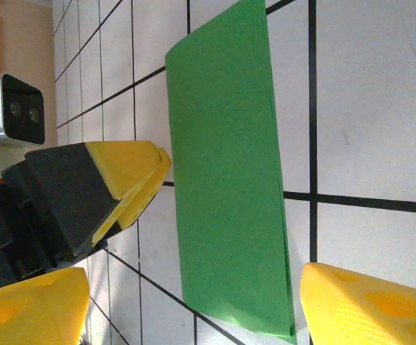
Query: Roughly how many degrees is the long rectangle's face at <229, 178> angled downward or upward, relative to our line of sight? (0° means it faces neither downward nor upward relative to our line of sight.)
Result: 4° down
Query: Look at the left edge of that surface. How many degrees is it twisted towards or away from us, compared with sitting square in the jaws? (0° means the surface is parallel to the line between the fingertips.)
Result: 54° away
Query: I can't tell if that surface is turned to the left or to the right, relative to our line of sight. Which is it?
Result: left
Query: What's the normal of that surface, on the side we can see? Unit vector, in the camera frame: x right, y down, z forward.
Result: [-0.77, 0.04, -0.63]
